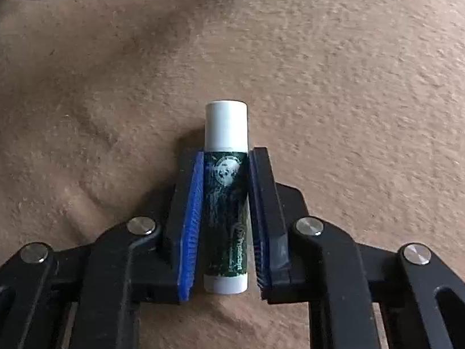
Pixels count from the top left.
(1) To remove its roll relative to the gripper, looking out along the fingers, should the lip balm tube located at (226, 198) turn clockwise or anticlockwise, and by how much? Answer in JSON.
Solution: {"turn": "none", "degrees": 0}
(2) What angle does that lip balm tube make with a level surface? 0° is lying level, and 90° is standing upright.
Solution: 3°
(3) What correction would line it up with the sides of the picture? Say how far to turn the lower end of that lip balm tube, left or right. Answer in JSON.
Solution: {"turn": "none", "degrees": 0}
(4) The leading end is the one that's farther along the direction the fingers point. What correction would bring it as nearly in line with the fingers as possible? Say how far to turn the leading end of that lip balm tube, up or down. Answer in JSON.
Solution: {"turn": "down", "degrees": 56}
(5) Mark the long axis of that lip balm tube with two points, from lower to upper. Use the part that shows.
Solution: (225, 294) and (226, 100)
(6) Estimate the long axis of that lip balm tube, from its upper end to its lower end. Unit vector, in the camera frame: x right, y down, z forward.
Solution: (0.00, 1.00, -0.03)
